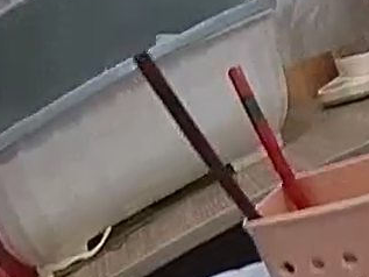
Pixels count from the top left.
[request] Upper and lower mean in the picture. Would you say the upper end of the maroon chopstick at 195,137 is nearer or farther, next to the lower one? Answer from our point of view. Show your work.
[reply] Ends: upper 138,53; lower 256,220
Axis, lower to upper (right, down, forward): [-0.59, -0.74, -0.32]
Result: nearer
